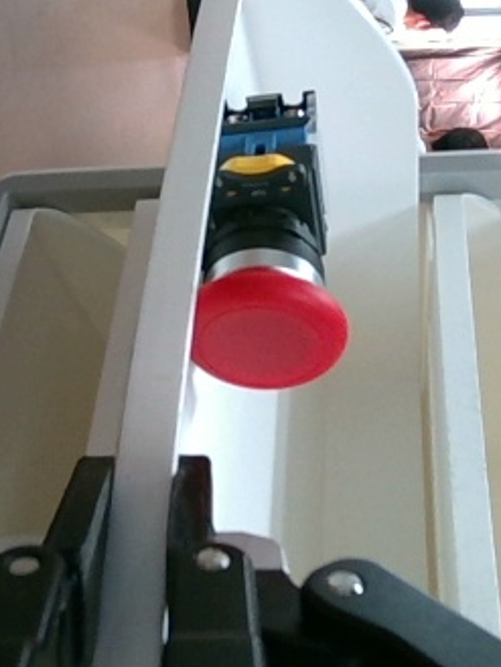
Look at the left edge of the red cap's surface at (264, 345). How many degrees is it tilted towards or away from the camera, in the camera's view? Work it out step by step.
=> Normal (right, down, forward): x=0.04, y=0.77, z=-0.64
Result: towards by 5 deg
